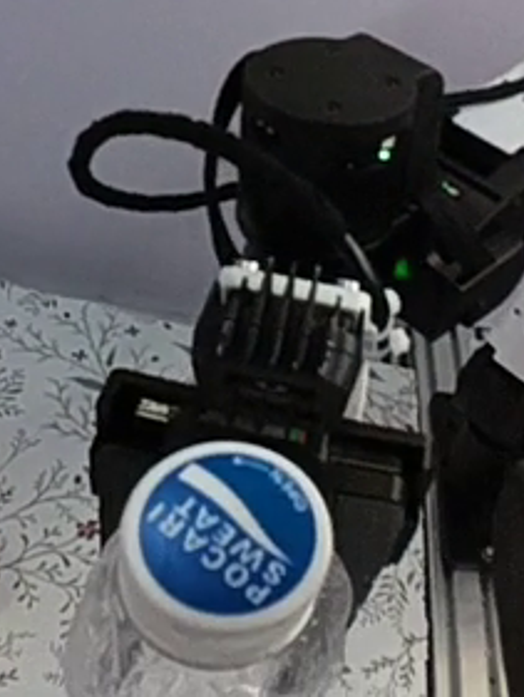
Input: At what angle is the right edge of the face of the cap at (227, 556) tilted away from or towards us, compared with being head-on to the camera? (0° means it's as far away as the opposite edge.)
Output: Away by 6 deg.
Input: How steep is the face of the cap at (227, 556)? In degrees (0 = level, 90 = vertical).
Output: 28 deg.
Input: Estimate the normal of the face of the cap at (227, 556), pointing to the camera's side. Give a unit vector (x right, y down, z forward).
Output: (0.14, -0.35, -0.93)
